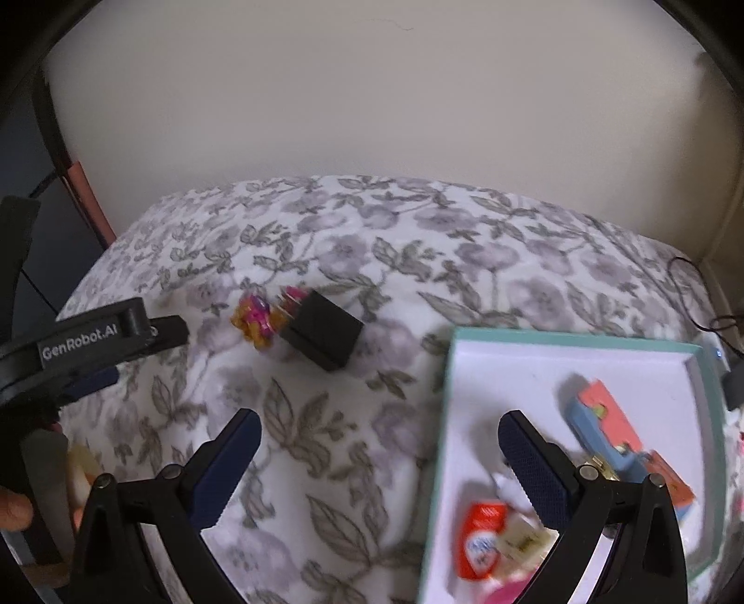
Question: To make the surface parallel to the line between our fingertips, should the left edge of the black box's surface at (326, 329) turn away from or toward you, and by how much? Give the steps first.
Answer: Normal (right, down, forward): [0.51, -0.36, -0.79]
Line between the fingertips: [1.00, 0.00, -0.02]
Result: Turn it 31 deg away from me

